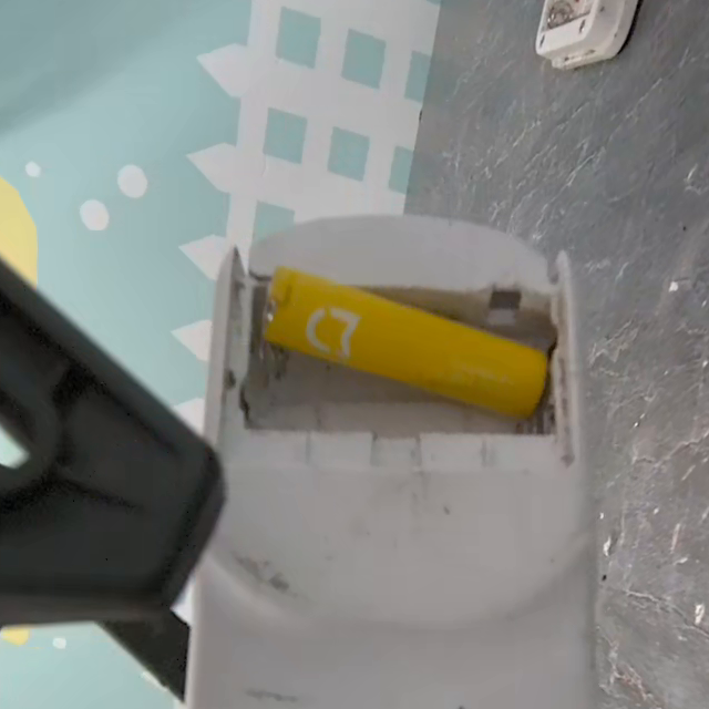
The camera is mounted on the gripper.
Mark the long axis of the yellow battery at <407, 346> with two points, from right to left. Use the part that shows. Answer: <542, 393> and <267, 298>
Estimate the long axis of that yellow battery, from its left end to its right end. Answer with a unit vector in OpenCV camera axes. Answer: [0.95, 0.29, -0.12]
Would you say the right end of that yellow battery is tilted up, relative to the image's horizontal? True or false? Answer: False.
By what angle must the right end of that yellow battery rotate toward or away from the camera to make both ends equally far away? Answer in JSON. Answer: {"turn": "away", "degrees": 4}
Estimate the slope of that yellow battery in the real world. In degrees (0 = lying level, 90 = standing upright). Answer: 72°.
